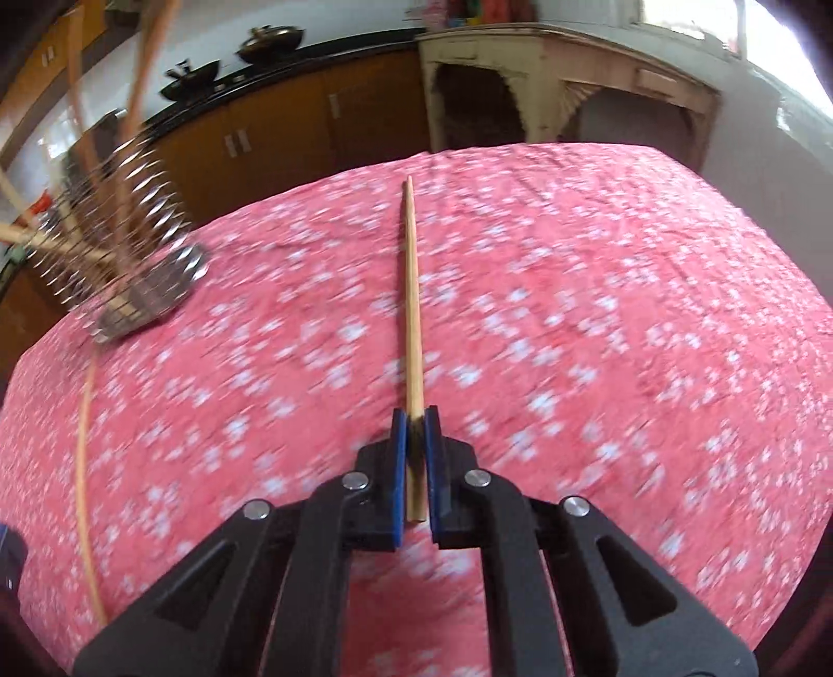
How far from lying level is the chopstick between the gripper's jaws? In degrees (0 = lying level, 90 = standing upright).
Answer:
0 deg
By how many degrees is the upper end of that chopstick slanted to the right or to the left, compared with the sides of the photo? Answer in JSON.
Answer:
{"direction": "left", "degrees": 1}
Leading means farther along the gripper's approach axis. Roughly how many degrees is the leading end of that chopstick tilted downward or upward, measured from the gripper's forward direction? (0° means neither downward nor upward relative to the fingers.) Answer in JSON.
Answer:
{"direction": "up", "degrees": 38}
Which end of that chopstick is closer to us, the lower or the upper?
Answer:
Lower
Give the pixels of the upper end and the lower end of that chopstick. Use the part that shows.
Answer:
[409, 176] and [418, 521]
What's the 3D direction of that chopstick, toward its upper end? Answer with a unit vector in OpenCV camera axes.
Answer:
[-0.03, -0.80, 0.60]
